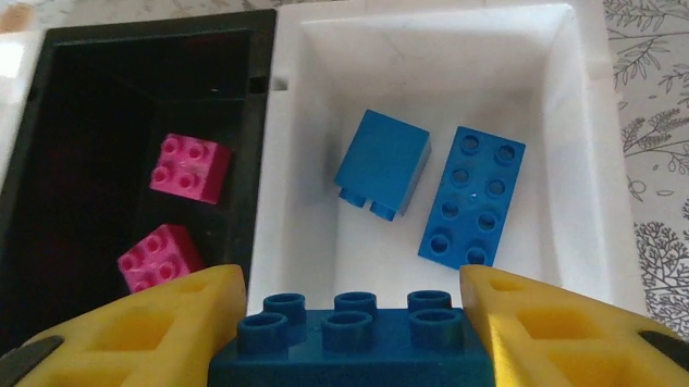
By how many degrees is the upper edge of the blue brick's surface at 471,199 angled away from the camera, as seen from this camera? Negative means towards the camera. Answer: 6
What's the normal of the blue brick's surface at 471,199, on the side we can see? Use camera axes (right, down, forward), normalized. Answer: (-0.23, -0.11, -0.97)
